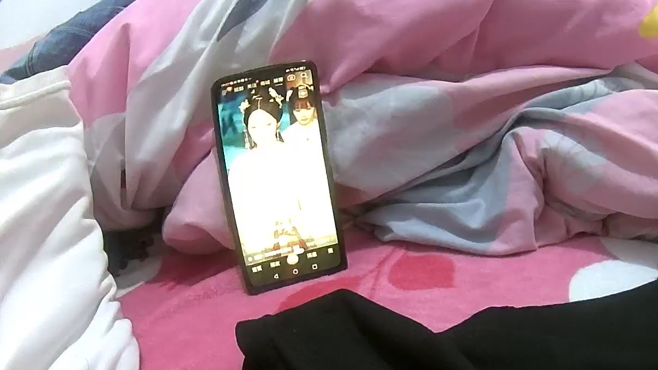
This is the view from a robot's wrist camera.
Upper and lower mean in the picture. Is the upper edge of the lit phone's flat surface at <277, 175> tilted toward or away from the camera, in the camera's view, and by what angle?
away by 5 deg

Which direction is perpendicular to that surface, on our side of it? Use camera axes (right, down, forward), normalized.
x=0.07, y=-0.05, z=-1.00

